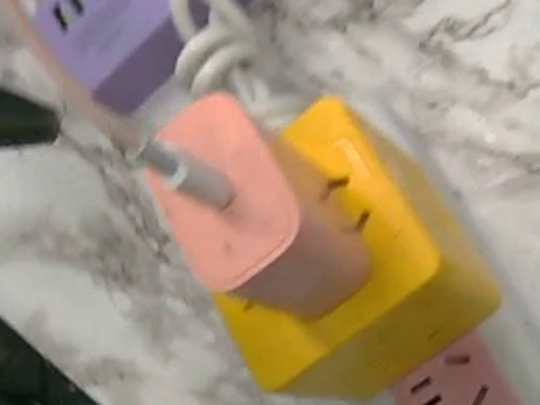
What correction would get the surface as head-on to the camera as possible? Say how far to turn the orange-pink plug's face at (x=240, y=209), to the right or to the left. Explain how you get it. Normal (right, down, forward): (-0.46, -0.23, -0.86)
Result: Turn it 30° right
